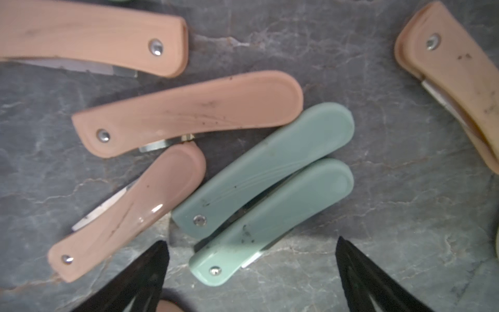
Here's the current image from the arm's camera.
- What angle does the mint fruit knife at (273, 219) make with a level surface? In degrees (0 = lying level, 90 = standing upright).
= 0 deg.
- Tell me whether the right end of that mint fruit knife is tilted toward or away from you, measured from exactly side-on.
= Toward me.
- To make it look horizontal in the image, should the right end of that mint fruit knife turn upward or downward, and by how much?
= Turn it downward by 37 deg.
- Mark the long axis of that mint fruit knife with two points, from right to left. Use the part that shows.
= (346, 165) and (193, 278)
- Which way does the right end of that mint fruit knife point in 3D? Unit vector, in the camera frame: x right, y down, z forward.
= (0.79, -0.60, -0.12)
